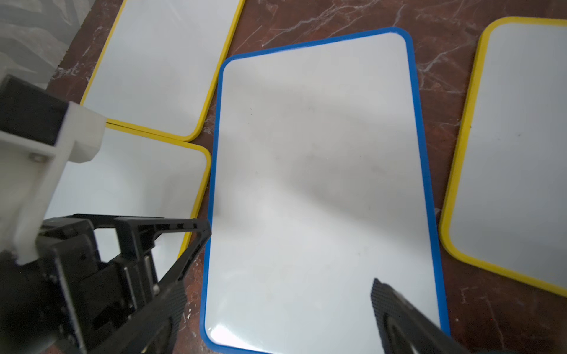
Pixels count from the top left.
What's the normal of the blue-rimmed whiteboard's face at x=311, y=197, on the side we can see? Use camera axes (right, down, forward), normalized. (-0.19, -0.21, -0.96)
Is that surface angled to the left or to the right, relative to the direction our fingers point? Left.
